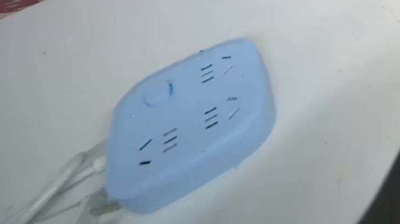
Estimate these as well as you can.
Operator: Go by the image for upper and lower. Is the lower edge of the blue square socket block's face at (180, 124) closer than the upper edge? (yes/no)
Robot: yes
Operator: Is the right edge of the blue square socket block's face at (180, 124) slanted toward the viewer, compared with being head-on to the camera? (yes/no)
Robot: yes
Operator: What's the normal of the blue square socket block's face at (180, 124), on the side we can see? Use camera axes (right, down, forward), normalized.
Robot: x=-0.41, y=-0.53, z=-0.74
